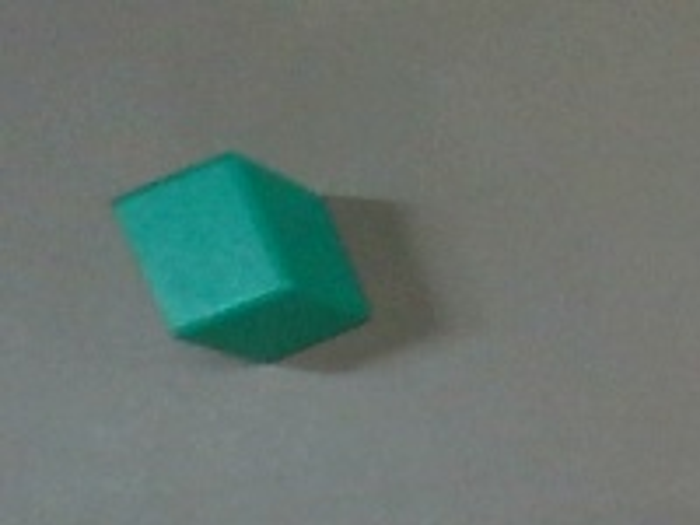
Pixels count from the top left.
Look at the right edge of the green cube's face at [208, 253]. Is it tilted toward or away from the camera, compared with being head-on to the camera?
Toward the camera.
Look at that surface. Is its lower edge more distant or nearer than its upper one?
Nearer.
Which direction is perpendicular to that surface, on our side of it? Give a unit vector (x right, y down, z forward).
[-0.53, -0.17, -0.83]
